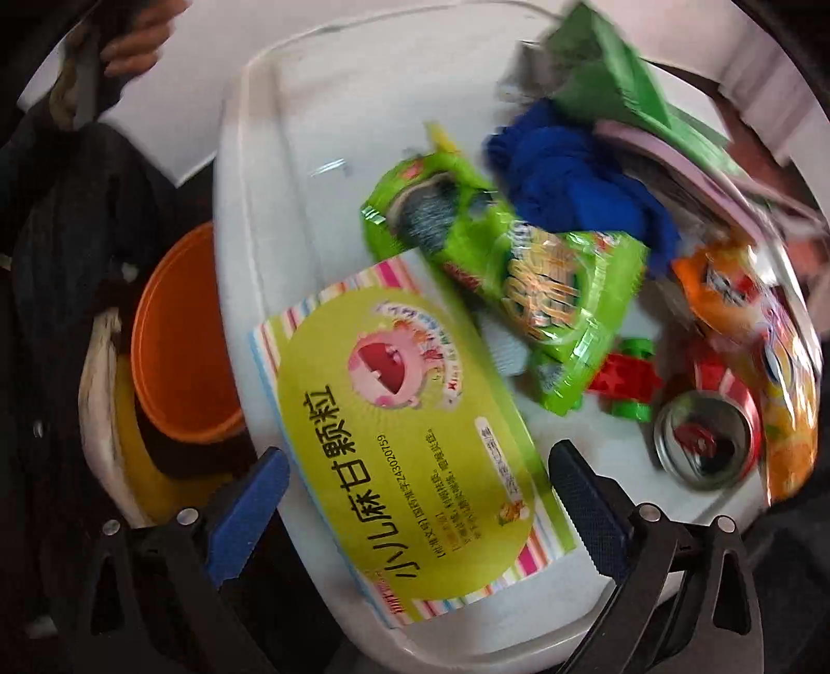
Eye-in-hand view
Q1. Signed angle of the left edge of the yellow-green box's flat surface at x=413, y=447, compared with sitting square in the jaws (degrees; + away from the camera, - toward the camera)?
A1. 3

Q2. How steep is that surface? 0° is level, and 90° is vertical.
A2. 1 degree

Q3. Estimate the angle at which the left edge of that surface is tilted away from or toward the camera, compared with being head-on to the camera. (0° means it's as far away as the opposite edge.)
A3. Away from the camera by 4 degrees

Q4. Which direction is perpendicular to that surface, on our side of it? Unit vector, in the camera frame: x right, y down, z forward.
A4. (-0.06, -0.23, -0.97)

